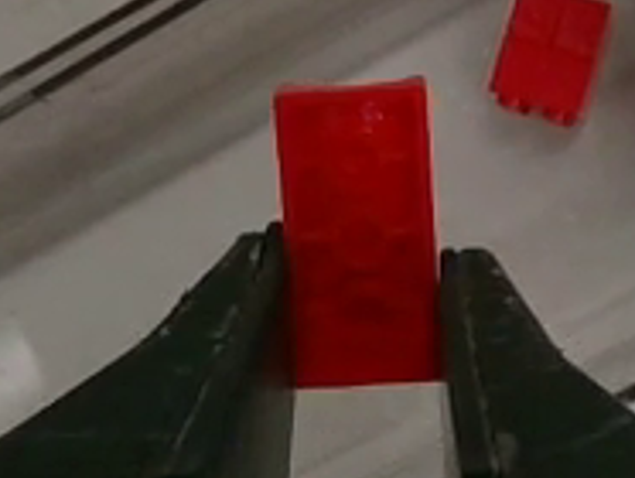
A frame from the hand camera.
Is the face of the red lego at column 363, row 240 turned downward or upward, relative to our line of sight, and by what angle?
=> Down by 15°.
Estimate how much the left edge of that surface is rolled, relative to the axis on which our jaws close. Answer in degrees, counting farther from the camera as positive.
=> -1
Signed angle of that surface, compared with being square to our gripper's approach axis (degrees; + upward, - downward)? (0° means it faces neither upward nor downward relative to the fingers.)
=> 41
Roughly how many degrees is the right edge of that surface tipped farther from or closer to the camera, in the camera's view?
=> Closer by 2°.
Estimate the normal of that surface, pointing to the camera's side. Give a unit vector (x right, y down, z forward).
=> (-0.06, 0.25, -0.97)
